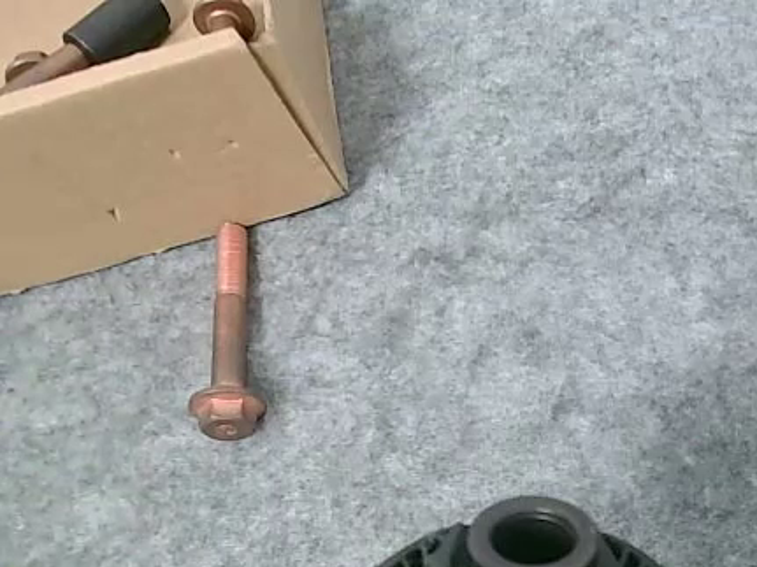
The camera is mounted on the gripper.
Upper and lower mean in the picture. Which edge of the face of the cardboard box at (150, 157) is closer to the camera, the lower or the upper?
upper

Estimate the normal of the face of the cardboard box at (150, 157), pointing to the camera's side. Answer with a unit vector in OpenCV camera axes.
x=0.10, y=0.83, z=-0.55

